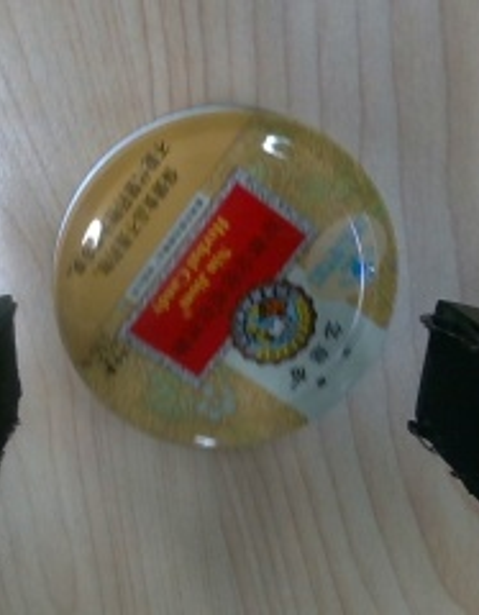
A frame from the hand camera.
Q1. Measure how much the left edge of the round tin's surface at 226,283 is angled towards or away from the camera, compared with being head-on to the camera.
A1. 12° towards.

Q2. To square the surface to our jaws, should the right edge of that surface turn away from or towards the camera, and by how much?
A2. Turn it 5° towards the camera.

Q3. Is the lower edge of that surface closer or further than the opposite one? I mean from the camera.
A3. Further.

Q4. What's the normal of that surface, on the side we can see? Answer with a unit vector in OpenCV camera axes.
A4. (0.21, 0.29, -0.93)

